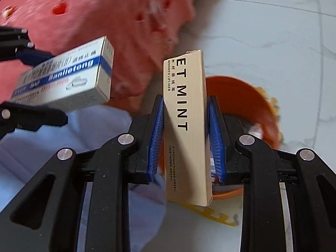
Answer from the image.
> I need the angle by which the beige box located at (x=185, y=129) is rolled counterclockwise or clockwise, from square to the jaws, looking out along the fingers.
1° CCW
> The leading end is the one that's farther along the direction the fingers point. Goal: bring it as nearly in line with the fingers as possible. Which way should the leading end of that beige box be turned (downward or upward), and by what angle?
Turn it 54° down
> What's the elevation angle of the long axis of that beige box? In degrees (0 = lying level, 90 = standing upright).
15°
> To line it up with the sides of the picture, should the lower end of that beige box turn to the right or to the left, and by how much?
Turn it 1° left
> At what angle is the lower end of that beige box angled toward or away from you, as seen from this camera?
1° away
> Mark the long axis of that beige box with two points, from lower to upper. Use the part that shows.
(x=186, y=207) and (x=184, y=50)
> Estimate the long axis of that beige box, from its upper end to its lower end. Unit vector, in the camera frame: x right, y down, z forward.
[0.00, 1.00, 0.00]
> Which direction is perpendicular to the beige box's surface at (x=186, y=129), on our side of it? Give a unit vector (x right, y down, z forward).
[-0.50, 0.00, -0.86]
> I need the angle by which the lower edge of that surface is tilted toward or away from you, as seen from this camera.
1° away
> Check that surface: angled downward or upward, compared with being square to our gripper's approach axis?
Up
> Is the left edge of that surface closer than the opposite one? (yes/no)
No
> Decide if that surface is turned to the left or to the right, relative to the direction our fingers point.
Left
